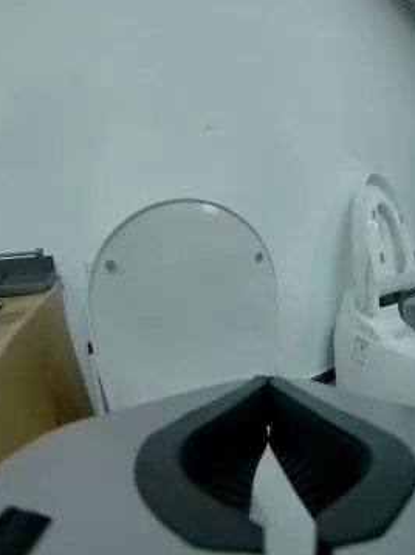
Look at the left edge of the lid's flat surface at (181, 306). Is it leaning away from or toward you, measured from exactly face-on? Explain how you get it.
Normal (right, down, forward): x=0.32, y=0.10, z=-0.94
Result: Toward.
